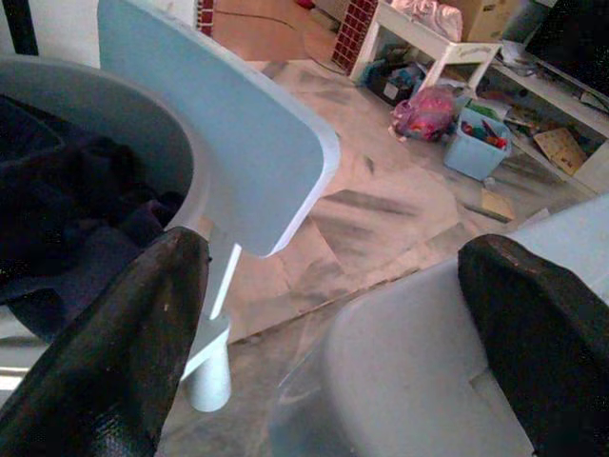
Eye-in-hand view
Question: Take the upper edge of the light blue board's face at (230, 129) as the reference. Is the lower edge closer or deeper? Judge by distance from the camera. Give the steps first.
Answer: Normal (right, down, forward): (-0.56, 0.32, -0.76)
Result: deeper

